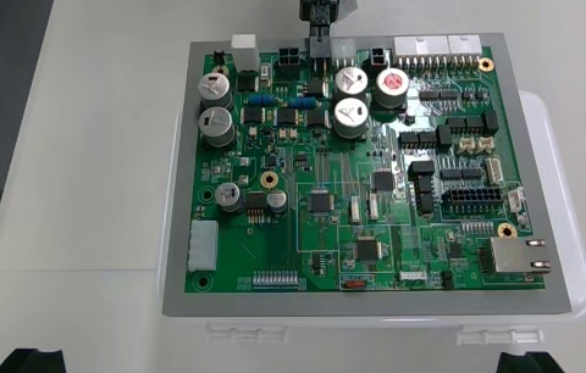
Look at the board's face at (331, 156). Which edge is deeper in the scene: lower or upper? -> the upper edge
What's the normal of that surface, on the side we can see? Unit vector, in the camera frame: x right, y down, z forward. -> x=-0.04, y=-0.33, z=-0.94
